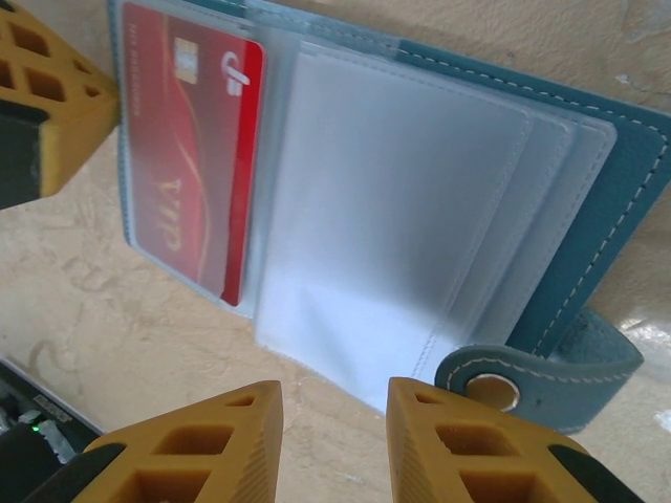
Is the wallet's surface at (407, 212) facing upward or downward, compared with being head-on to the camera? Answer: Downward
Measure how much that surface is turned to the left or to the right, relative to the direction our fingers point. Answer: 29° to the left
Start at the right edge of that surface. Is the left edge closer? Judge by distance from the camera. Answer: No
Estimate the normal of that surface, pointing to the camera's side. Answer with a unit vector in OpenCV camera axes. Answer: [-0.49, 0.34, -0.81]
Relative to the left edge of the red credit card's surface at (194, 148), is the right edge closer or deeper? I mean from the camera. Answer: Closer
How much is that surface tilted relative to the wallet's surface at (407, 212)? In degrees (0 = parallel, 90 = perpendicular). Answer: 2°
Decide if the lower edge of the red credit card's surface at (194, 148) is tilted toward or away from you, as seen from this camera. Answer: Away from me
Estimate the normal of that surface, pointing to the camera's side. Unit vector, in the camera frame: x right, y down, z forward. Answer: [-0.50, 0.36, -0.78]
